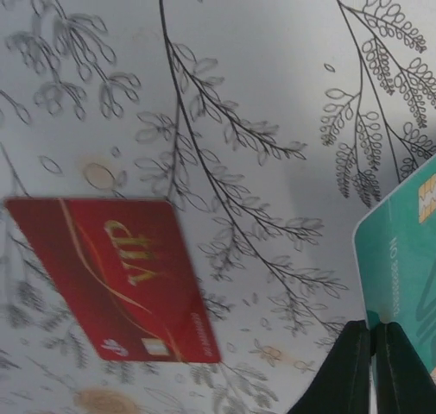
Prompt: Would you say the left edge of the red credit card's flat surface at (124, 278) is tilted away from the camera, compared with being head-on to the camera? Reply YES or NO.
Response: YES

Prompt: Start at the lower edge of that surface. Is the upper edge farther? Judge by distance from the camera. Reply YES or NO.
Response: NO

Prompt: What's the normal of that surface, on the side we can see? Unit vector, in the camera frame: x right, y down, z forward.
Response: [-0.32, 0.55, -0.77]

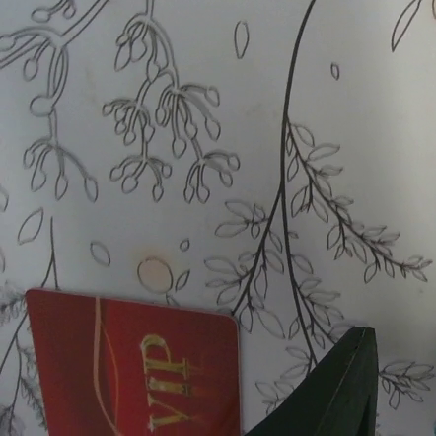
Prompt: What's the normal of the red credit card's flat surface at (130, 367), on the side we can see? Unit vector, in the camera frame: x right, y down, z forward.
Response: [-0.49, 0.30, -0.82]

